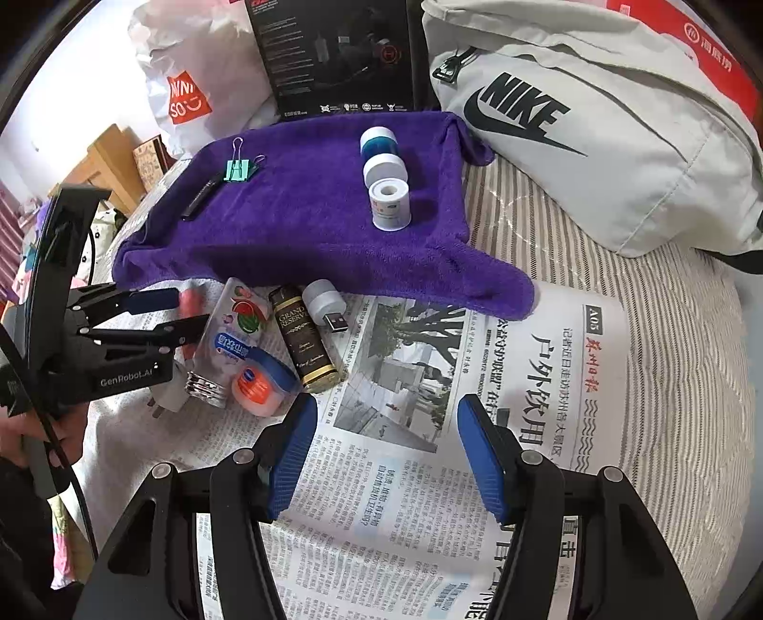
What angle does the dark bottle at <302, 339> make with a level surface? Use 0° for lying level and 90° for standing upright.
0°.
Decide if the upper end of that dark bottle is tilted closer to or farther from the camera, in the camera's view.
Farther from the camera.
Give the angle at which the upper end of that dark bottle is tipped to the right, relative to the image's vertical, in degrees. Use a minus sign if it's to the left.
-22
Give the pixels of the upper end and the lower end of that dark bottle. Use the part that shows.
<281, 286> and <324, 391>
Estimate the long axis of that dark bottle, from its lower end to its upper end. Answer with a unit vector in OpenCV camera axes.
x=-0.46, y=-0.75, z=0.47
